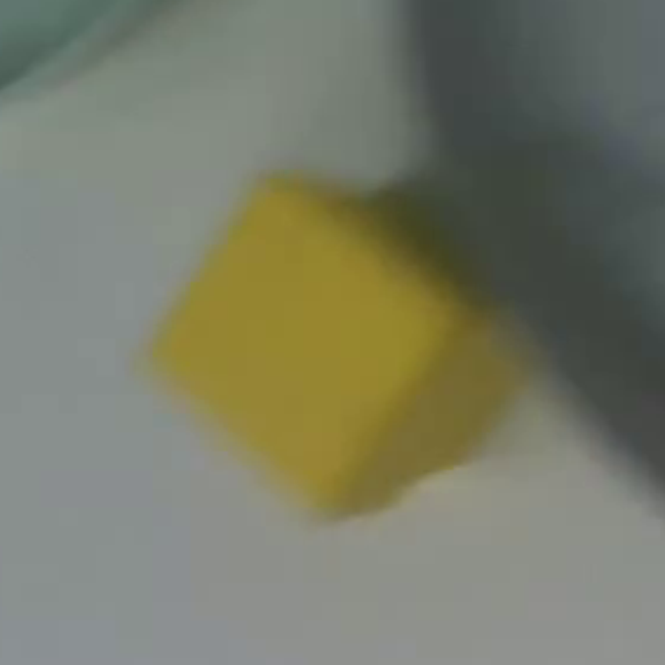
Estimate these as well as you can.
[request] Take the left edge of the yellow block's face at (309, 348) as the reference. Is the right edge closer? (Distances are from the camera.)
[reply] yes
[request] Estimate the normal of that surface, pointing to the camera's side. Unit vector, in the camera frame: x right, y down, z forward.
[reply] [-0.46, -0.05, -0.89]
